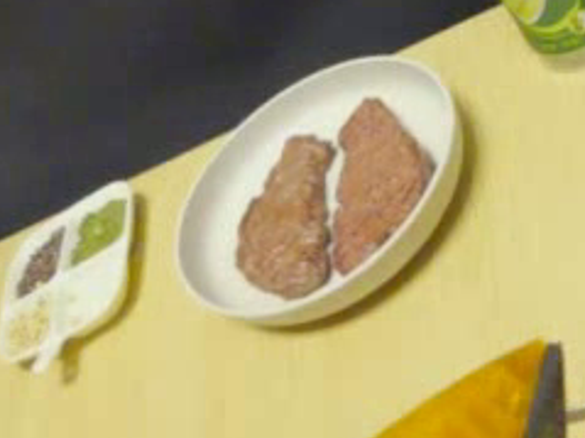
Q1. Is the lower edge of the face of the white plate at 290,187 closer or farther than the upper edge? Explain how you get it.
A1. Normal (right, down, forward): (-0.65, -0.53, -0.54)
Result: Closer.

